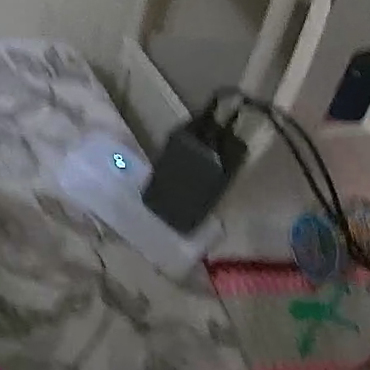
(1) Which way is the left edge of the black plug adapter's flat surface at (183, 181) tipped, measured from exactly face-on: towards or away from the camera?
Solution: Away from the camera.
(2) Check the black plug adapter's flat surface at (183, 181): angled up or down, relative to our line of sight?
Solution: Down.
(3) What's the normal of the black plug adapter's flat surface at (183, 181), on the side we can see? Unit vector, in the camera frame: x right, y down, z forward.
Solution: [-0.45, 0.45, -0.77]
